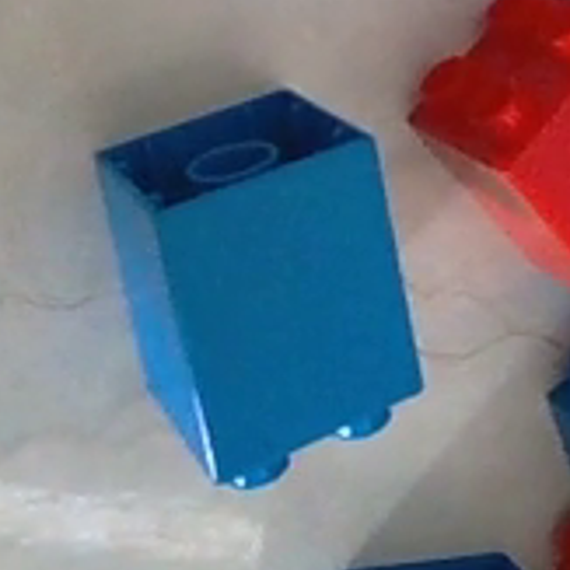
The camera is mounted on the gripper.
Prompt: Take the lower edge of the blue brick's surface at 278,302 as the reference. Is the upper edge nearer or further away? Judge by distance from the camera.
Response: Nearer

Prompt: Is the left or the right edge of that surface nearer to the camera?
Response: Left

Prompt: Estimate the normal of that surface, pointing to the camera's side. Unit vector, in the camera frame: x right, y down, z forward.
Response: (0.35, 0.31, -0.88)

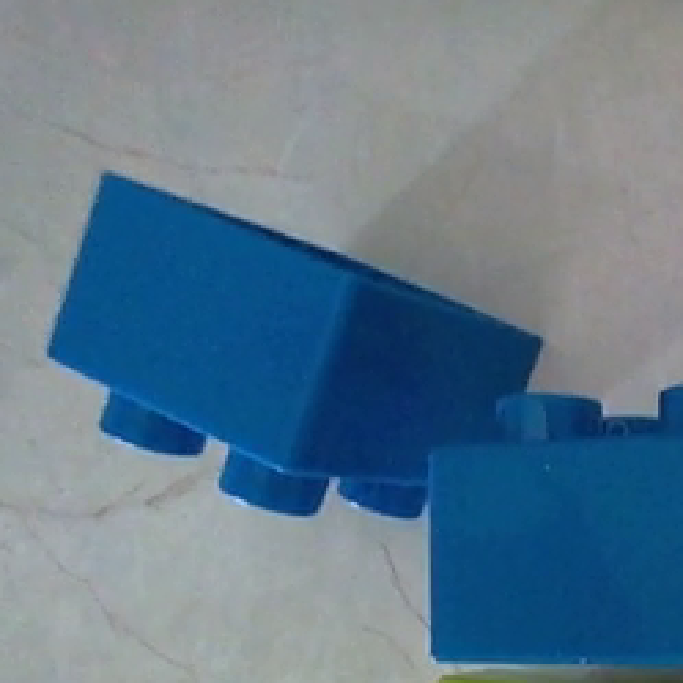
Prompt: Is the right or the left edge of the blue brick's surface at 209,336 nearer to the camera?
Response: Right

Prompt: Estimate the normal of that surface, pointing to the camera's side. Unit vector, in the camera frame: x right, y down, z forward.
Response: (-0.63, -0.19, -0.75)

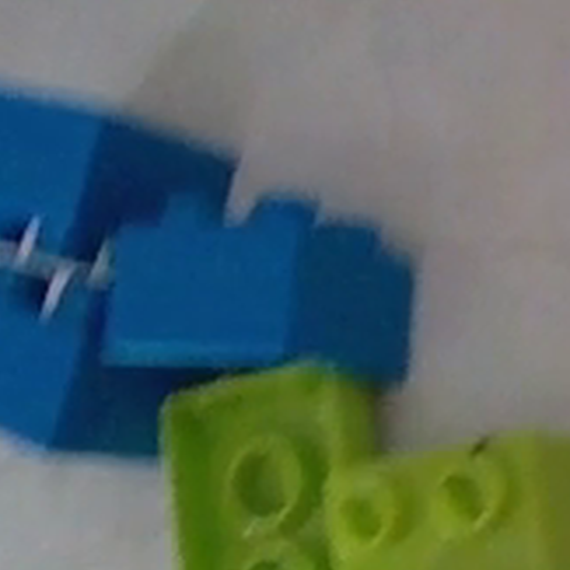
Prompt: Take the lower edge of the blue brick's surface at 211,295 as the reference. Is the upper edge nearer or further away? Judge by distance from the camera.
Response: Further away

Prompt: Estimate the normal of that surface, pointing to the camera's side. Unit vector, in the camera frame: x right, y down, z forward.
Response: (-0.58, -0.18, -0.80)

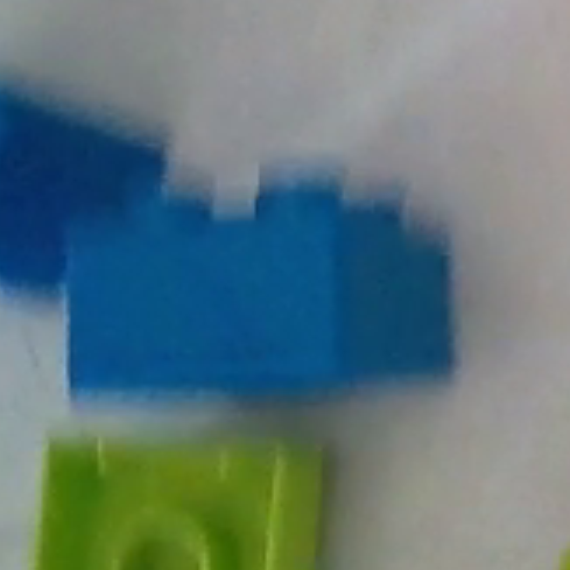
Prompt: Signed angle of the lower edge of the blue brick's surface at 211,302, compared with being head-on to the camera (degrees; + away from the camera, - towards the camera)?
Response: -6

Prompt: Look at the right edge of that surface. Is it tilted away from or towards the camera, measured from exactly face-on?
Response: Towards

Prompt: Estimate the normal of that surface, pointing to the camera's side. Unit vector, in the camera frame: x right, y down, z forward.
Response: (-0.46, -0.10, -0.88)

